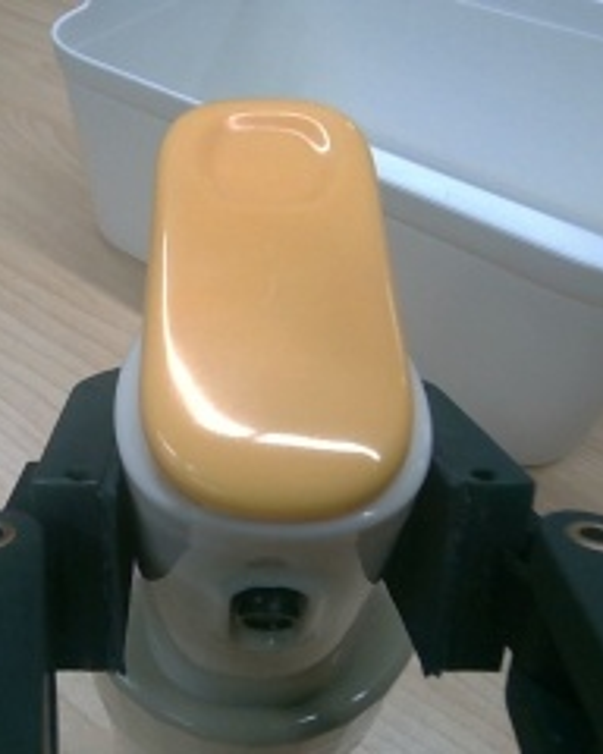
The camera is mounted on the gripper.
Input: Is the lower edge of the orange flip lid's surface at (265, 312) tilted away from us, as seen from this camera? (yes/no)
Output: no
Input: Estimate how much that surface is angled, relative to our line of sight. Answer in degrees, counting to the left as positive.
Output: -8
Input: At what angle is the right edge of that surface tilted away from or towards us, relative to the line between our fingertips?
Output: 0°
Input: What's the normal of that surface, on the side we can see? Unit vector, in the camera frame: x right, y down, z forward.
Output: (0.15, -0.53, -0.83)
